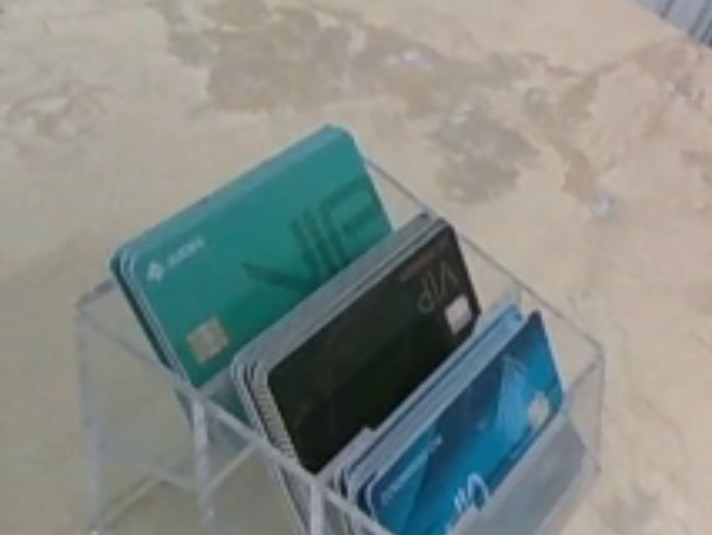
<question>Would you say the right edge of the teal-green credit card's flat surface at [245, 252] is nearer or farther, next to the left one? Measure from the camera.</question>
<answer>farther</answer>
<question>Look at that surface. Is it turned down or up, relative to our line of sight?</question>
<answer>up</answer>
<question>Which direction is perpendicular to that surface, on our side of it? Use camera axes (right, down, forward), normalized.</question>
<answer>(0.76, -0.15, -0.64)</answer>
